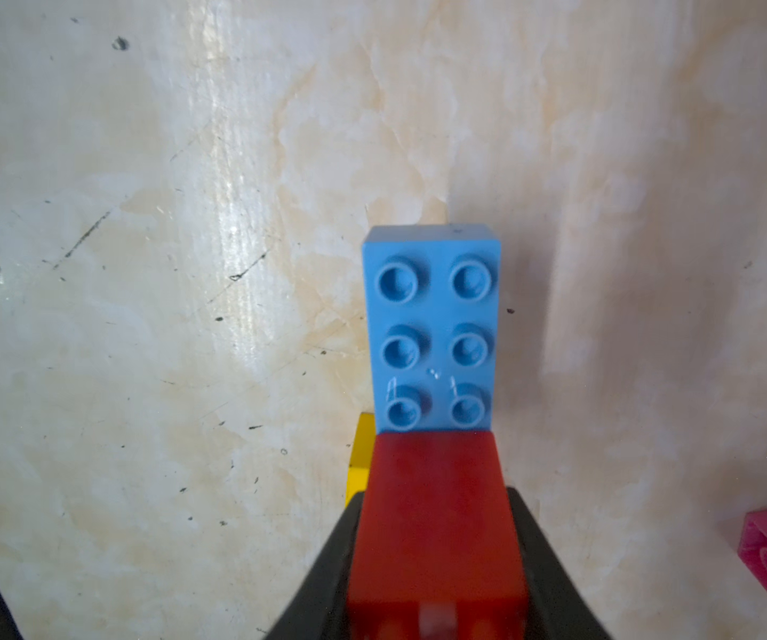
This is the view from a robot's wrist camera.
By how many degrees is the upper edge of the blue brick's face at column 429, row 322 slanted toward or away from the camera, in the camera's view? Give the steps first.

Normal (right, down, forward): (-0.09, 0.35, -0.93)
Result: 21 degrees toward

